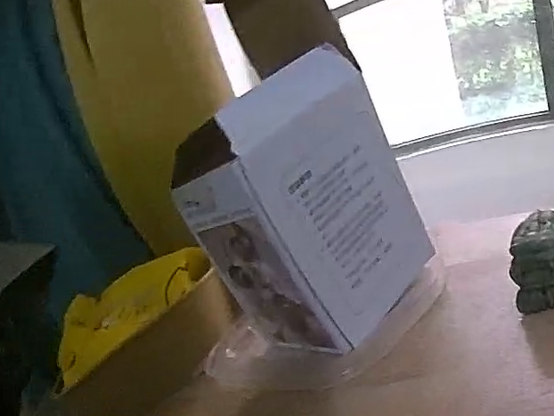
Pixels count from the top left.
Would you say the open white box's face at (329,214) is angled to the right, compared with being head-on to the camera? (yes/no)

yes

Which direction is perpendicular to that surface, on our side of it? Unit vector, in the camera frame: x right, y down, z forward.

x=0.51, y=-0.08, z=-0.85

